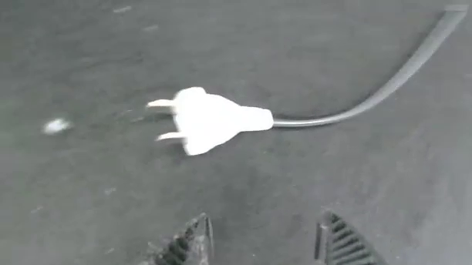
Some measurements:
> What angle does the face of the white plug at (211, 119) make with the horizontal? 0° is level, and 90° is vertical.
1 degree.
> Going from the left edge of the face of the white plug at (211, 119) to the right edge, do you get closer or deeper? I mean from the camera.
Deeper.
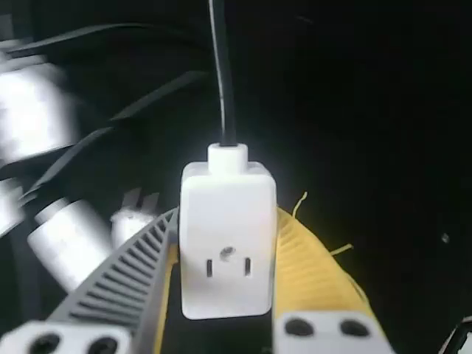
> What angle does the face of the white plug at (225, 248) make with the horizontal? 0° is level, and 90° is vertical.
3 degrees.
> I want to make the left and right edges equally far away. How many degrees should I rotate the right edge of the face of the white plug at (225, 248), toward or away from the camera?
Turn it toward the camera by 2 degrees.
